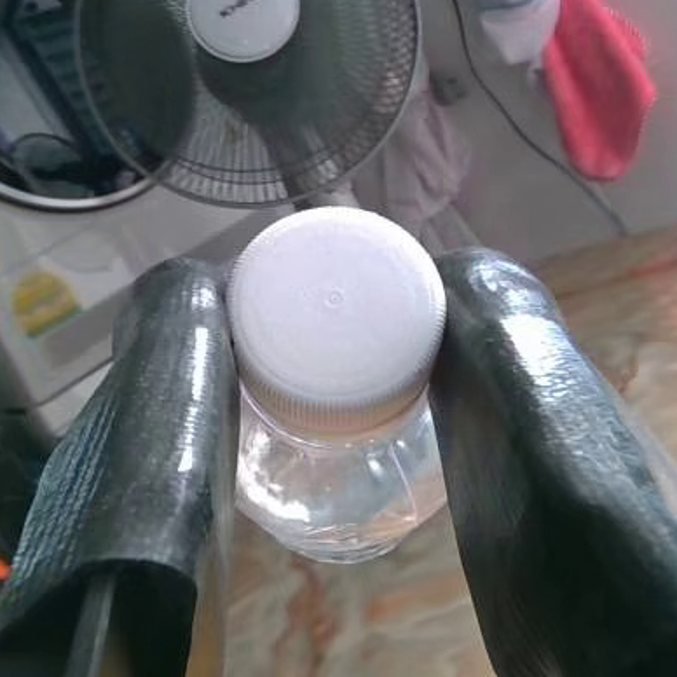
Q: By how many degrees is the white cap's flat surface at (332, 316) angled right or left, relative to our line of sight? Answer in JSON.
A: {"direction": "none", "degrees": 0}
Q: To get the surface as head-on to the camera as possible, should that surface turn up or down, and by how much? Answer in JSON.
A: {"turn": "down", "degrees": 24}
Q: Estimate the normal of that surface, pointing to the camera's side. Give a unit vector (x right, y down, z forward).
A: x=0.00, y=-0.37, z=-0.93
